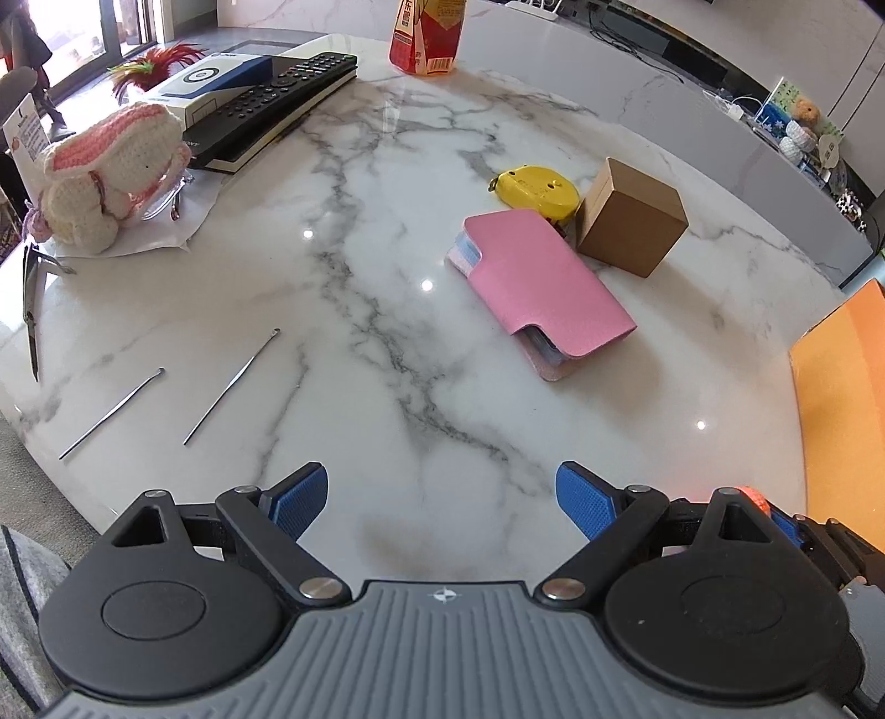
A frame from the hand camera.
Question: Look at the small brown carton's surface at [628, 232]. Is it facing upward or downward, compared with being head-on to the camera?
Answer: Down

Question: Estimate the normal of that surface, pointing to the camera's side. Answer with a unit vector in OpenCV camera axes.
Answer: [-0.19, 0.83, -0.52]

